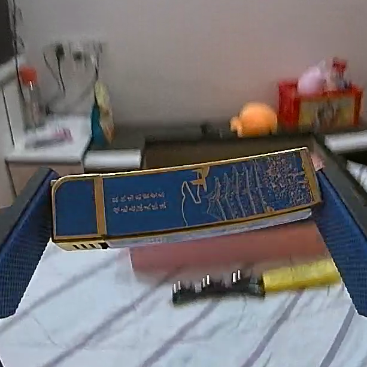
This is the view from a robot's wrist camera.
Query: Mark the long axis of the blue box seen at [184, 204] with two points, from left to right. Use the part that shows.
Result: [50, 217] and [317, 178]
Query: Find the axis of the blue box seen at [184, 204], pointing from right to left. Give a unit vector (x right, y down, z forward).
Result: [-0.99, 0.14, -0.08]
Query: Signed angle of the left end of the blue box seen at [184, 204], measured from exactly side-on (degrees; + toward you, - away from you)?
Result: 5
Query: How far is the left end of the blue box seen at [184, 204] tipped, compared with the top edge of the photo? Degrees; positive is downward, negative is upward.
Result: 8
